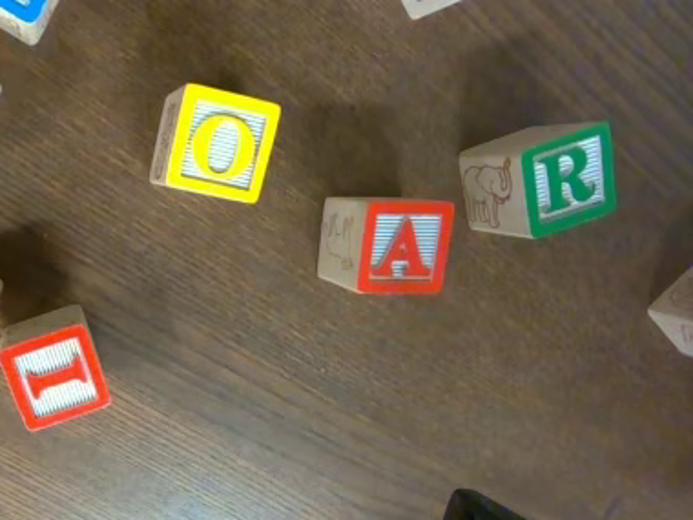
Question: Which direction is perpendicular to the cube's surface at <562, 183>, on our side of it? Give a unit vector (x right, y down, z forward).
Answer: [0.44, 0.13, -0.89]

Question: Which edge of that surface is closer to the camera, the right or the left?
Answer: the left edge

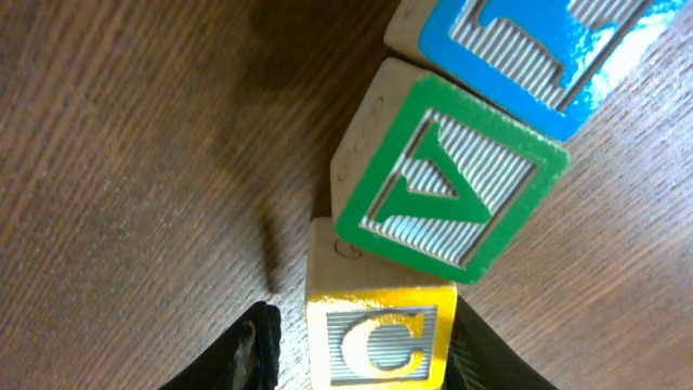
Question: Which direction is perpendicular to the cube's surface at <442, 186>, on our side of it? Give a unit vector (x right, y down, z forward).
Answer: [0.05, 0.42, -0.90]

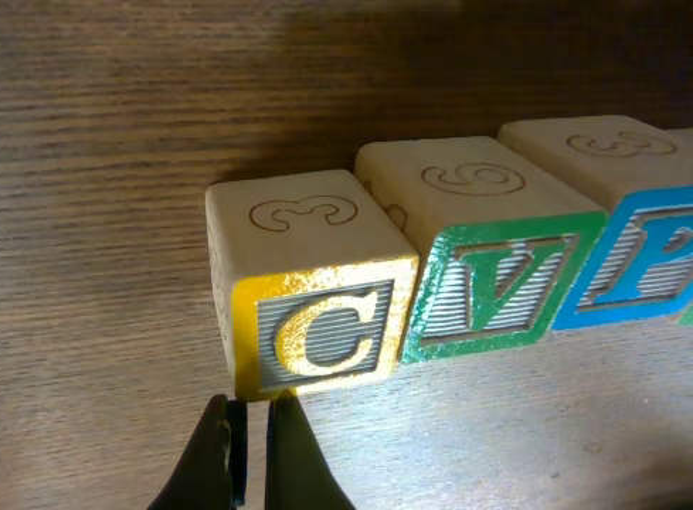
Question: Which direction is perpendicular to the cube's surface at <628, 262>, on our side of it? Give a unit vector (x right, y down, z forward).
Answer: [0.35, 0.56, -0.75]

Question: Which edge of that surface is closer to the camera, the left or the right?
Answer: the left edge

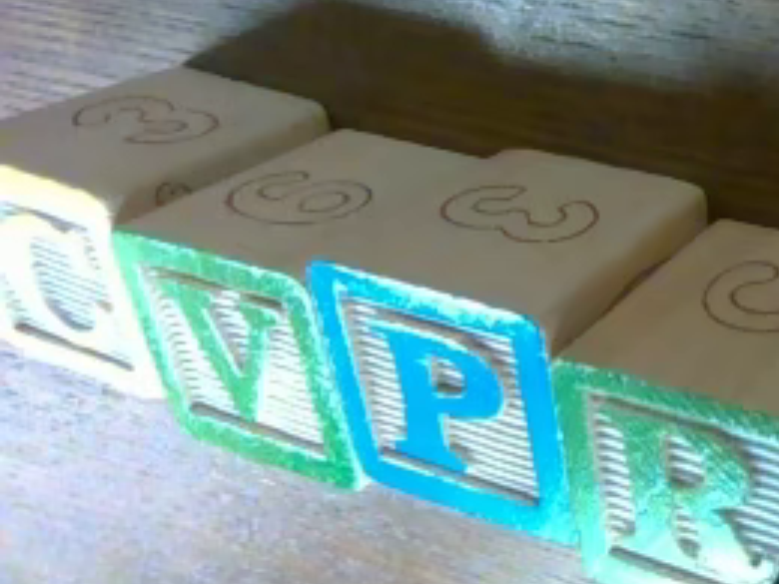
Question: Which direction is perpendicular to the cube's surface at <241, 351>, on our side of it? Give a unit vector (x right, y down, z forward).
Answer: [-0.69, 0.48, -0.54]

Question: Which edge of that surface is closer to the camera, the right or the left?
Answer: the right edge

